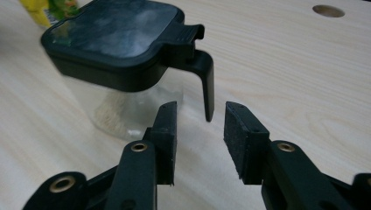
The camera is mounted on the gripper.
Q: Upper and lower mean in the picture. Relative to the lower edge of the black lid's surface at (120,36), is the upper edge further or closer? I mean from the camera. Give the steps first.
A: Normal (right, down, forward): (0.03, -0.62, -0.79)
Result: further
